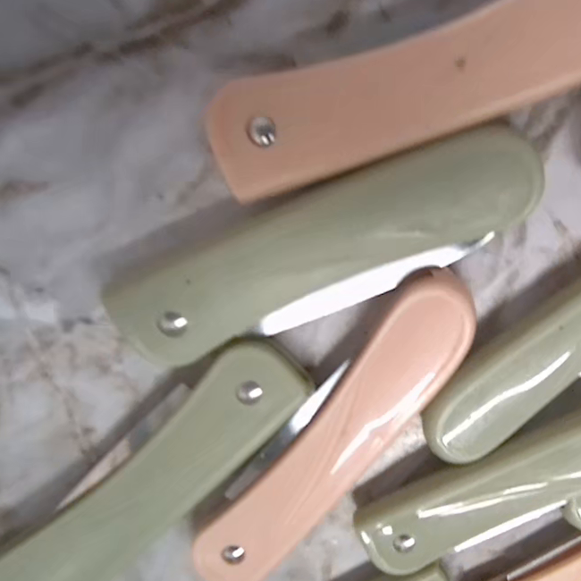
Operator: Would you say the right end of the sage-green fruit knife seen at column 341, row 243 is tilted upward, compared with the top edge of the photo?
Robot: Yes.
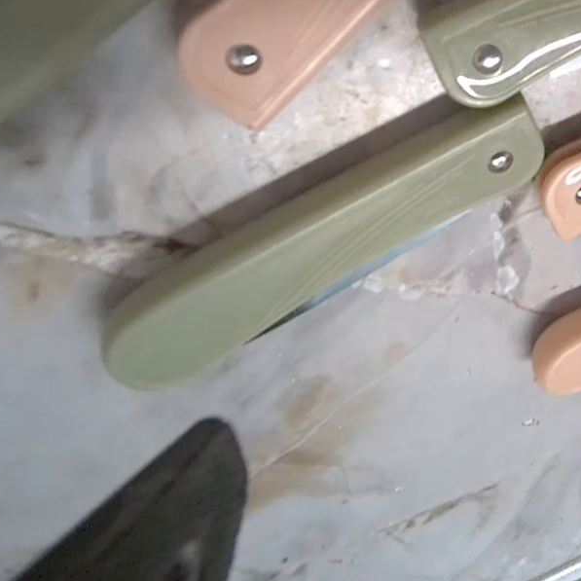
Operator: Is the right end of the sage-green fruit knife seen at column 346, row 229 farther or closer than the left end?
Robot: Closer.
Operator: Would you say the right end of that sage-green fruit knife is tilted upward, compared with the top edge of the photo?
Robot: Yes.
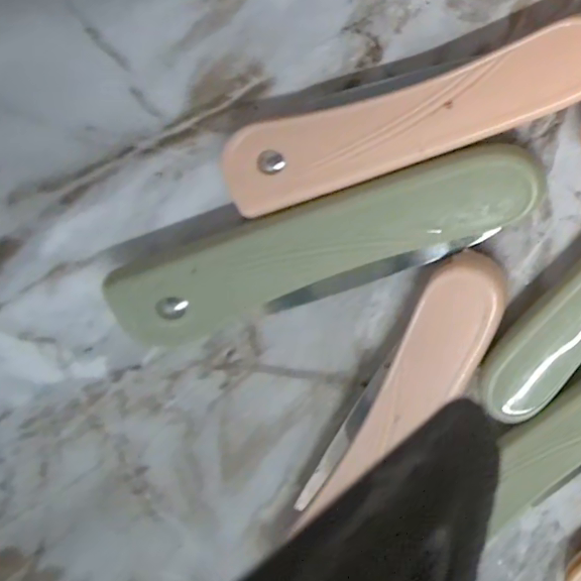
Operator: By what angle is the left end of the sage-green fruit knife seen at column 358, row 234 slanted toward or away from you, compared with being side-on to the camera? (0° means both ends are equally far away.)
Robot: Away by 20 degrees.
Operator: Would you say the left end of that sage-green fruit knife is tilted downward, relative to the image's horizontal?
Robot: Yes.
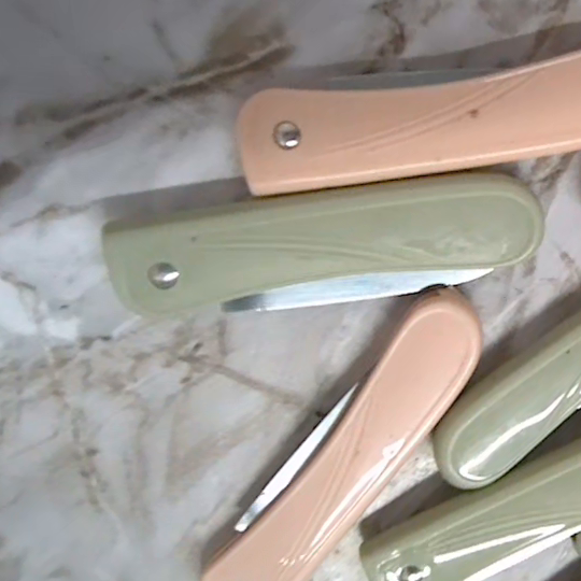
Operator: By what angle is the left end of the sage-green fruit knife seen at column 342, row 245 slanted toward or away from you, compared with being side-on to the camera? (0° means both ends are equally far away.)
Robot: Away by 3 degrees.
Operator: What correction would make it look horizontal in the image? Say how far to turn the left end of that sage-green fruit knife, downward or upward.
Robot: Turn it up by 8 degrees.
